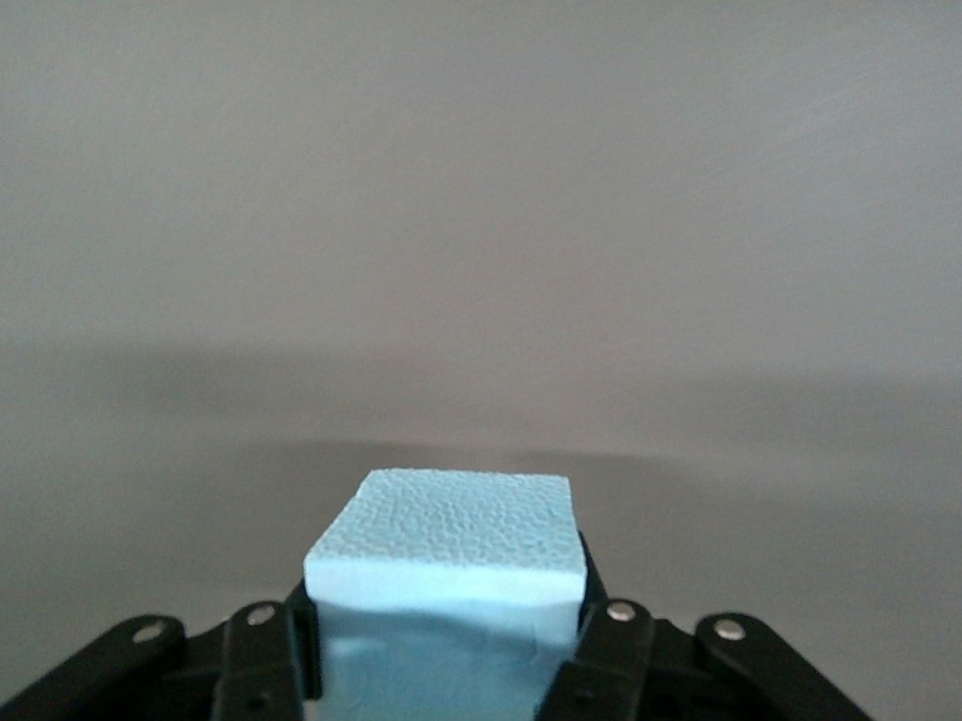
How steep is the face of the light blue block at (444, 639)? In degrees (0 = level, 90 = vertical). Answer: 0°
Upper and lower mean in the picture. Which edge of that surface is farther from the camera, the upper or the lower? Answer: lower
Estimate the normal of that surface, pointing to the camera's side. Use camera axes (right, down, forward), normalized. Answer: (-0.04, 0.21, -0.98)
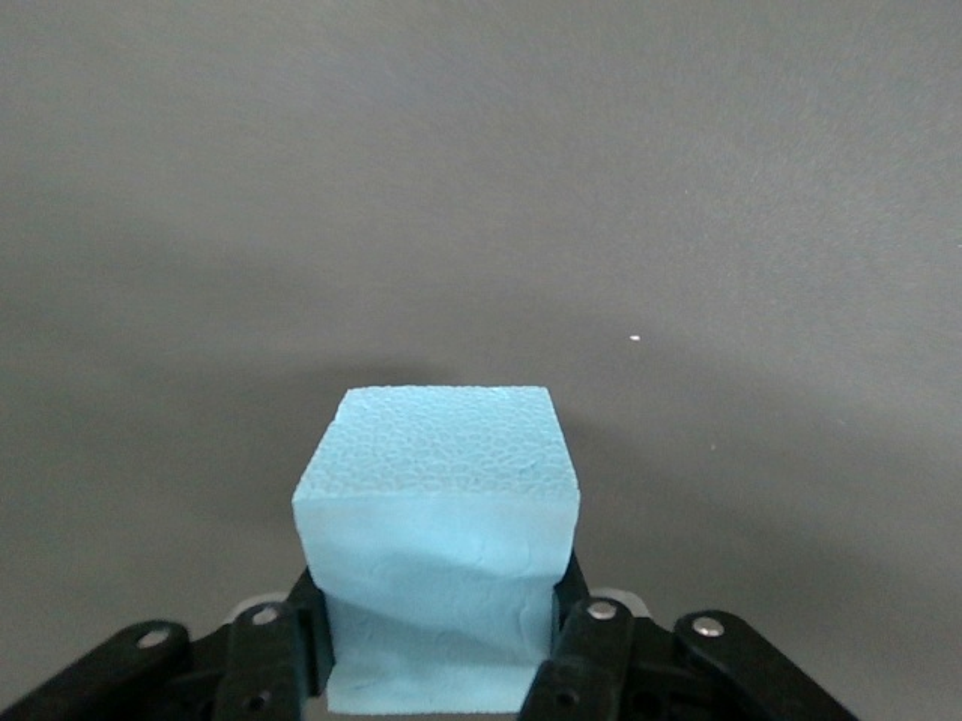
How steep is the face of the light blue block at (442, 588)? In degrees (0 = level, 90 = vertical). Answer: 9°
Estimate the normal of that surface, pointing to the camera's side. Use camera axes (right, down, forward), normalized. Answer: (0.04, 0.38, -0.93)
